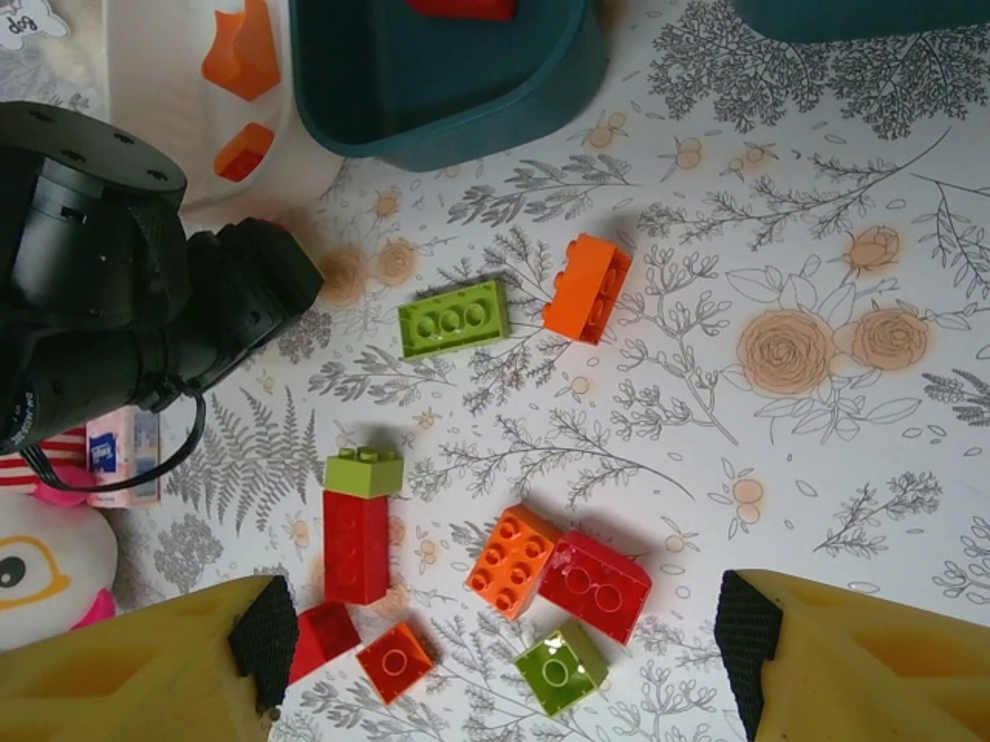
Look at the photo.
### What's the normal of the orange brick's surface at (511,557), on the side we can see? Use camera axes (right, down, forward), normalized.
(-0.45, -0.05, -0.89)

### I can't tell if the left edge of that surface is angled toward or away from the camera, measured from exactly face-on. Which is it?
Away from the camera.

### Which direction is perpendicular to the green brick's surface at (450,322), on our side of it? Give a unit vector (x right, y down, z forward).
(-0.43, 0.00, -0.90)

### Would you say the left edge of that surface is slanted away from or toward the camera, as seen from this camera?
Away from the camera.

